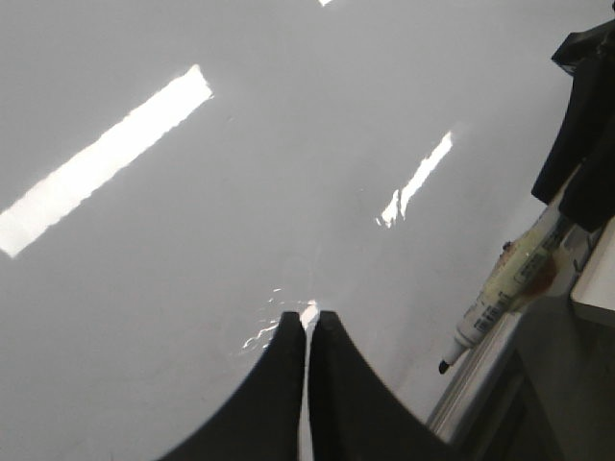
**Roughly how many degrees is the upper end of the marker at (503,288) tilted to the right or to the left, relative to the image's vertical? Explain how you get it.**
Ends: upper (570,201); lower (439,372)
Result: 38° right

